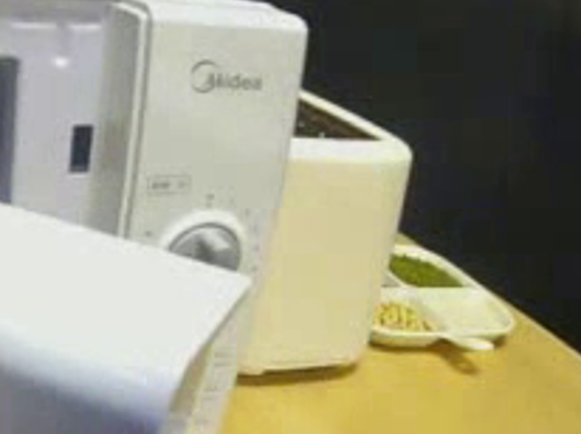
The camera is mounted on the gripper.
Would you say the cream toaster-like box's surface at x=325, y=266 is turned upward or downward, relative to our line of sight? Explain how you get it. Normal (right, down, forward): [0.47, 0.38, -0.80]
Result: down
